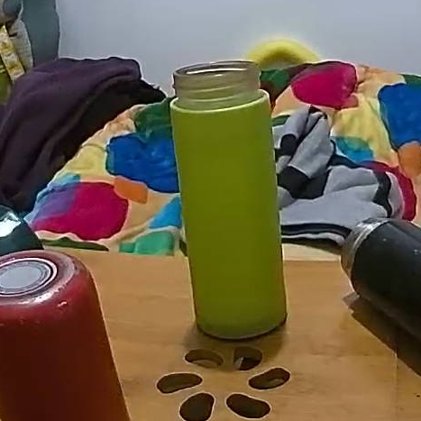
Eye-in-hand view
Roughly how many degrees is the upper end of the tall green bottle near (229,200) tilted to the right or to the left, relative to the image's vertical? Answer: 5 degrees to the left
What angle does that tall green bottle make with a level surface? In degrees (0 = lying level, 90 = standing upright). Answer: 87 degrees
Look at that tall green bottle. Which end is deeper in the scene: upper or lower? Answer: The lower end
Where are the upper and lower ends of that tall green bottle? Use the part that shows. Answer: (217,62) and (240,338)
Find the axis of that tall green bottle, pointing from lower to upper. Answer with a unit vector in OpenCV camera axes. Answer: [-0.09, -0.92, -0.39]
